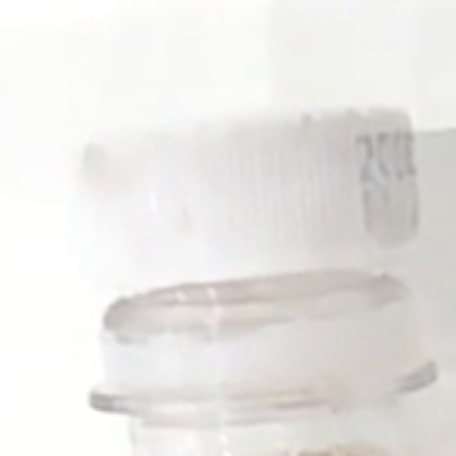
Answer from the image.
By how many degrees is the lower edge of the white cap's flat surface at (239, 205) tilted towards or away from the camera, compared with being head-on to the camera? Away by 4°
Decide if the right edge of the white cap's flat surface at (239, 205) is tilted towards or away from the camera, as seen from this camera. Towards
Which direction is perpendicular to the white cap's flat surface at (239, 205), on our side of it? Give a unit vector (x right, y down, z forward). x=-0.41, y=0.08, z=-0.91
